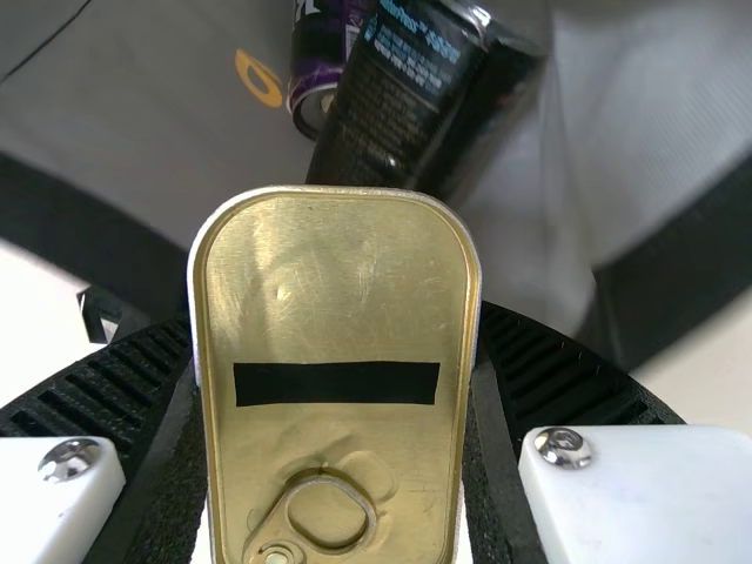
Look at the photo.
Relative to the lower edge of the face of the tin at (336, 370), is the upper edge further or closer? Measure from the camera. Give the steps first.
Normal (right, down, forward): (0.08, 0.14, -0.99)
Result: Closer

